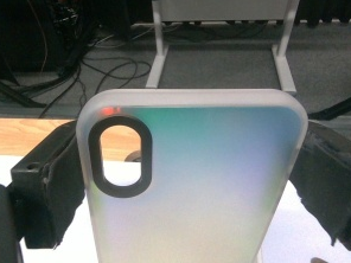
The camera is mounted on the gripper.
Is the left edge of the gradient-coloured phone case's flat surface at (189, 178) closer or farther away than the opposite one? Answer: closer
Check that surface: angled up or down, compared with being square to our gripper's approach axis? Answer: down
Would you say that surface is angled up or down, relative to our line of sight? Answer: down
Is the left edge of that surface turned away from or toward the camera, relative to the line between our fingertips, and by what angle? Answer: toward by 3 degrees
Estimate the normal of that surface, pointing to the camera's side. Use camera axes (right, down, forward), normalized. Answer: [0.09, 0.51, -0.86]
